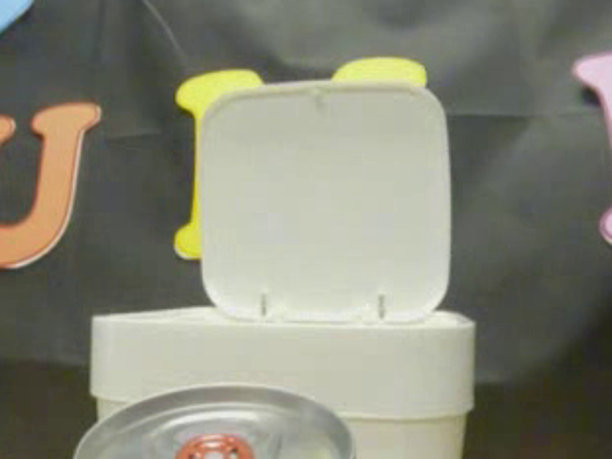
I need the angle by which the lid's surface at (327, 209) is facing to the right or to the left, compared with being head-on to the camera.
To the left by 11°

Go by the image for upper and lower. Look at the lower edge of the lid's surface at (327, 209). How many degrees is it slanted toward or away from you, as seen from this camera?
Toward me by 4°

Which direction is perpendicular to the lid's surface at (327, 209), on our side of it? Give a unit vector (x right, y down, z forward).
[-0.23, -0.04, -0.97]

